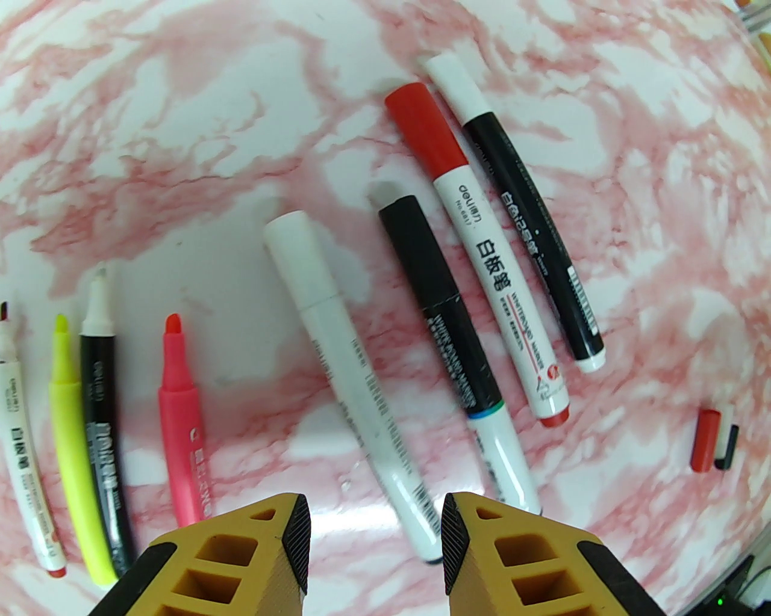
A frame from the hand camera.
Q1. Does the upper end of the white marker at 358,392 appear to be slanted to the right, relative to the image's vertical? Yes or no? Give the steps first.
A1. Ends: upper 280,216; lower 441,560
Result: No.

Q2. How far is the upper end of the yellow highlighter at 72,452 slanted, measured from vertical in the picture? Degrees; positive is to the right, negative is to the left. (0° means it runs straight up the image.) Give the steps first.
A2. Ends: upper 63,315; lower 105,584
Result: -9

